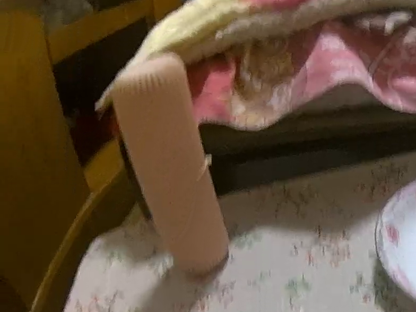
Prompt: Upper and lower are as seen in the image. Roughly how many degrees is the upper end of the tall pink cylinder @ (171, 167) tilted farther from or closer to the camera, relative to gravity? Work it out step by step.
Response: Ends: upper (144, 61); lower (209, 271)
Axis, lower to upper (right, down, forward): [-0.25, -0.86, -0.44]
Up: [-0.26, -0.87, -0.41]
Result: 2 degrees closer

